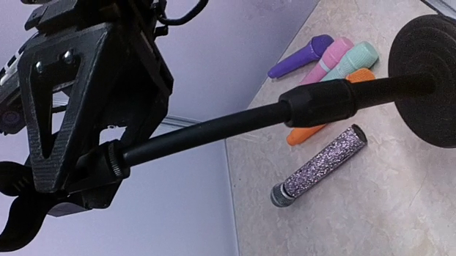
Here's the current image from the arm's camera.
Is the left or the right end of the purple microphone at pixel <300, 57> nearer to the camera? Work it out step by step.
Ends: right <332, 38>; left <269, 77>
Axis, left to right (right, down, forward): [0.29, -0.12, -0.95]
Result: right
